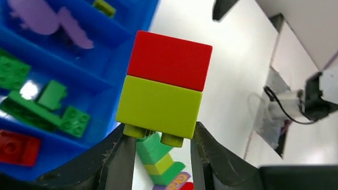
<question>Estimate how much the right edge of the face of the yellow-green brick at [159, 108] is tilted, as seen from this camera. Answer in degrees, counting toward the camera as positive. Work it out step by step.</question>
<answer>Normal (right, down, forward): x=-0.08, y=-0.04, z=-1.00
Result: 7</answer>
